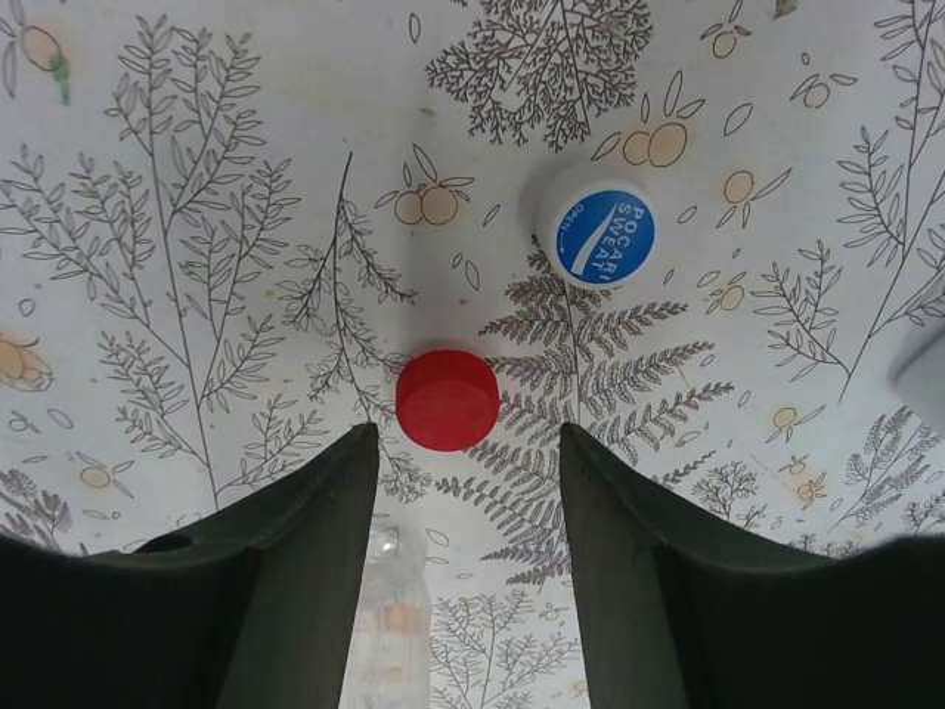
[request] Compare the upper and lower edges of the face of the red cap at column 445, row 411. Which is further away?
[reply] lower
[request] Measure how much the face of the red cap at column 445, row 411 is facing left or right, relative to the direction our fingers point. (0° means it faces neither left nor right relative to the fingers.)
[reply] right by 8 deg
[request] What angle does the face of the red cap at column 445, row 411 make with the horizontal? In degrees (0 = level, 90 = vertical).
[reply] 5 deg
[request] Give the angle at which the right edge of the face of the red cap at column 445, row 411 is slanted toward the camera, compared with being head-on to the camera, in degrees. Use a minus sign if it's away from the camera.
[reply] -6
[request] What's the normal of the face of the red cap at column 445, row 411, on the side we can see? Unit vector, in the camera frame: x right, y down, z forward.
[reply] (0.13, 0.48, -0.87)
